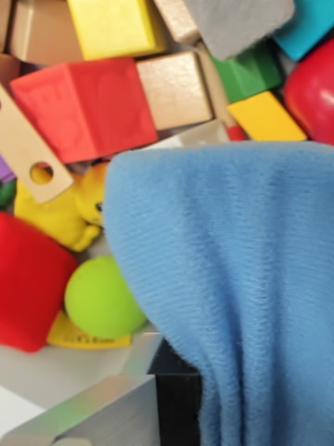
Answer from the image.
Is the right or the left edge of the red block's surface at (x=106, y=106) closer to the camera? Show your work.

Normal (right, down, forward): (0.71, 0.02, -0.71)
Result: Left

